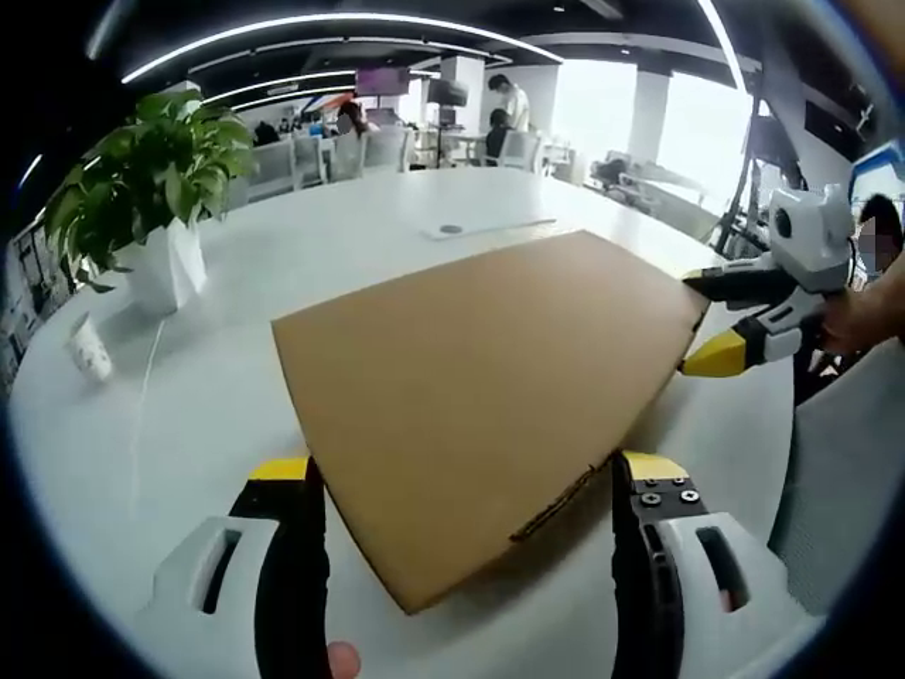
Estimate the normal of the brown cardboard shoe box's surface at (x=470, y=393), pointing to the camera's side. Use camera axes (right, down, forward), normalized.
x=0.05, y=-0.74, z=-0.67
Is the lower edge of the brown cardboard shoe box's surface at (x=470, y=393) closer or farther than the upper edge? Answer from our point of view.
Closer.
